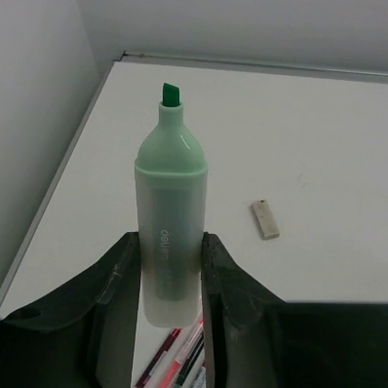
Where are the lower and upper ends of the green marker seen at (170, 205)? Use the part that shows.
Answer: (169, 327) and (172, 84)
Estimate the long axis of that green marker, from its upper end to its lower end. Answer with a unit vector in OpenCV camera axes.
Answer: (-0.04, 0.86, 0.50)
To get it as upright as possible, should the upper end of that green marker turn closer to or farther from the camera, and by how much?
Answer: turn it closer to the camera by 24°
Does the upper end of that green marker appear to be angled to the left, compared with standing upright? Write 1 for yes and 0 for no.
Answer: 0
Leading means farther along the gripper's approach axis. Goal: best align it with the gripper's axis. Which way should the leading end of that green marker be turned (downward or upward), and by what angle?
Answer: turn it down by 70°
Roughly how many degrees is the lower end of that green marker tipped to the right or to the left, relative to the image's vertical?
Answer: left by 1°
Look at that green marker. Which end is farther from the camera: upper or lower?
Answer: lower
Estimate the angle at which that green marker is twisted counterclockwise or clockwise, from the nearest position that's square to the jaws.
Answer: CW by 2°
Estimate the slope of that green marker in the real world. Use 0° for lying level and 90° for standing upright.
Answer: 64°
